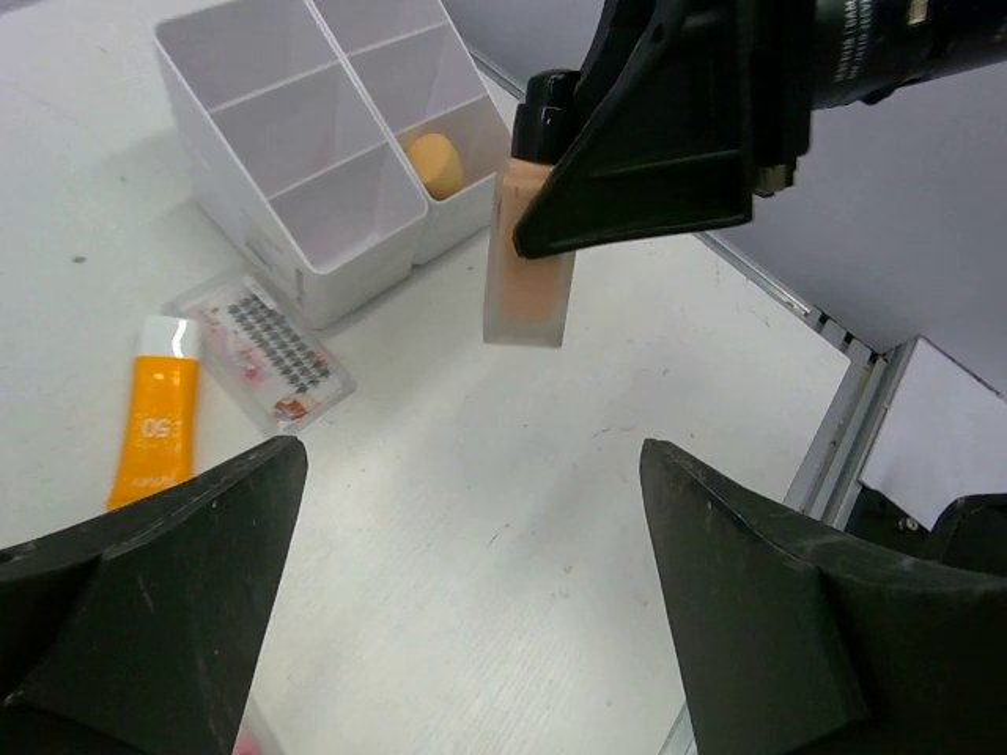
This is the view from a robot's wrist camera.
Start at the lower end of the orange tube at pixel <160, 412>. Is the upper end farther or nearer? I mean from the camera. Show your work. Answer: Ends: upper <175, 315>; lower <146, 512>
Axis, lower to upper (right, down, forward): x=0.00, y=-0.96, z=0.27
Result: farther
